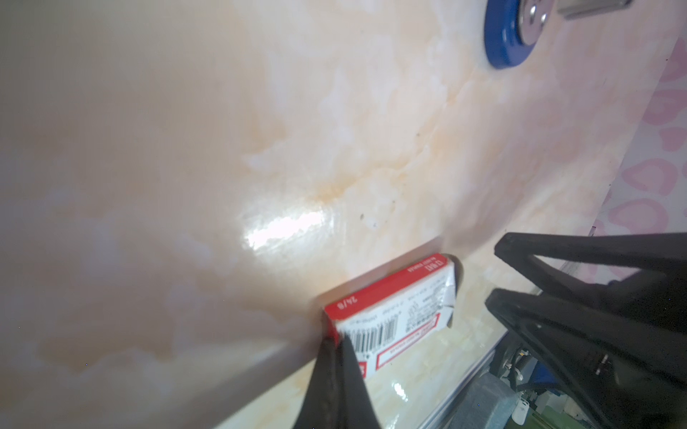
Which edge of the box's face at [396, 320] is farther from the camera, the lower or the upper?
lower
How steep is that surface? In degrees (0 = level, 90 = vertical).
6°
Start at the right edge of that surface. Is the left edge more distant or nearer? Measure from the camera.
nearer
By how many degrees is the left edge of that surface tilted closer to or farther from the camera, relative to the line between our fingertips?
29° closer
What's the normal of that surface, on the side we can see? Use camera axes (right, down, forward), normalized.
x=0.53, y=0.28, z=-0.80
